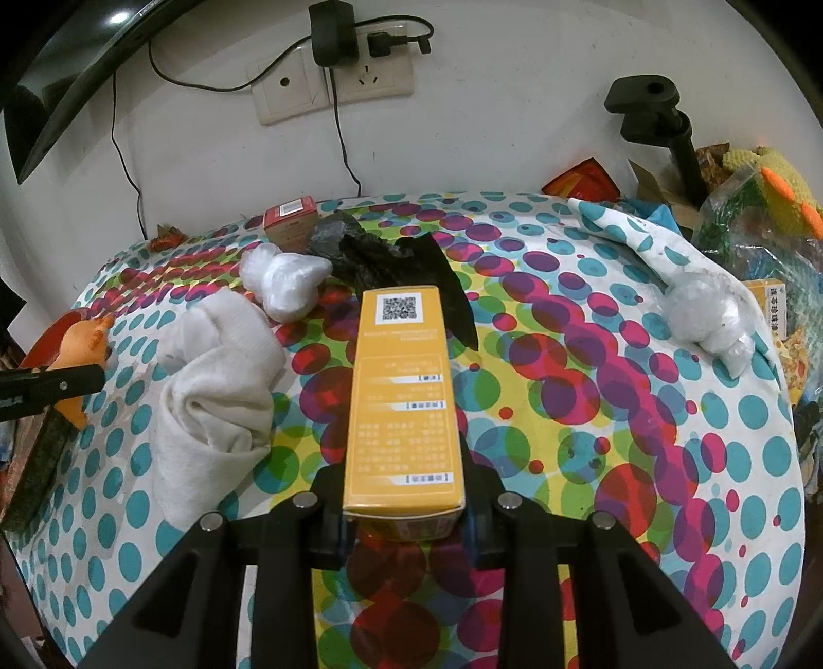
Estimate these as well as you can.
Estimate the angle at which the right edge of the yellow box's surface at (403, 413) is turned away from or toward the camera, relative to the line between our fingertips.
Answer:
3 degrees toward
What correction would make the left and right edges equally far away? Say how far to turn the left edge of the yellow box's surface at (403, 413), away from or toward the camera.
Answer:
turn it 3 degrees toward the camera
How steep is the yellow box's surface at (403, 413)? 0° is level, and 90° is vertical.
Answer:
5 degrees
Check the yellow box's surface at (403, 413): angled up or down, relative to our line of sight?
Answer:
up
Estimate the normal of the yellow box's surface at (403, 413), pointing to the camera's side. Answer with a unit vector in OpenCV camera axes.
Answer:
[-0.03, -0.68, -0.73]
